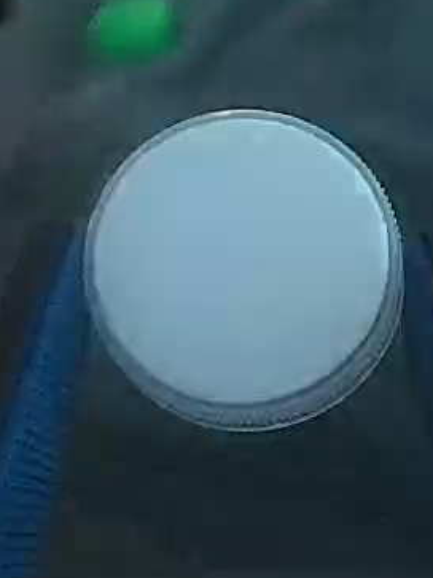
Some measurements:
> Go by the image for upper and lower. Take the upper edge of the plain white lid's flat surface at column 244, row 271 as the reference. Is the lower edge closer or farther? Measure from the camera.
closer
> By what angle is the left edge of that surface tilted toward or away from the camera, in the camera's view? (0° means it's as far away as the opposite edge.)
4 degrees away
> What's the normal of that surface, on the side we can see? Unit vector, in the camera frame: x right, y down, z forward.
[-0.09, -0.22, -0.97]
